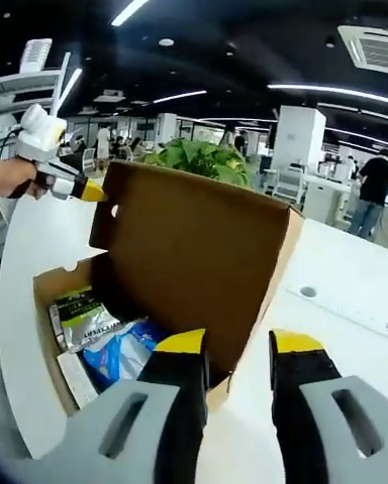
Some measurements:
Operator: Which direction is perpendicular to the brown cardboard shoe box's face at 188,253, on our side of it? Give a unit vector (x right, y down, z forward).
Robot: [-0.66, -0.02, -0.75]
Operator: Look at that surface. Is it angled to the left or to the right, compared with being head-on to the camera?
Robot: to the left
